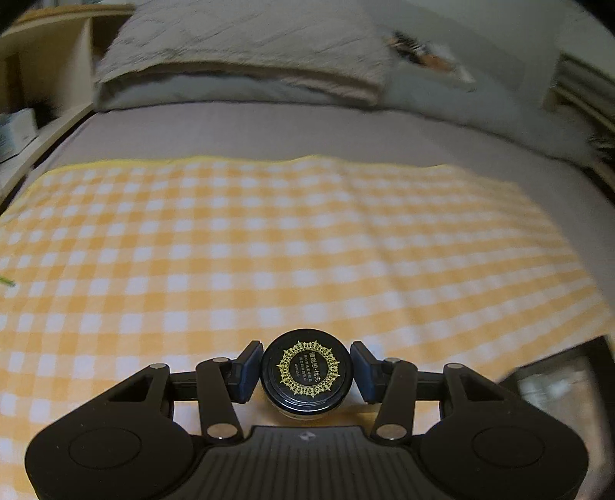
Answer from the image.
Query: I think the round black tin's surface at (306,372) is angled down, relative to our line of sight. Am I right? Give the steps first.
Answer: Normal (right, down, forward): (0.03, -0.61, -0.79)
Result: no
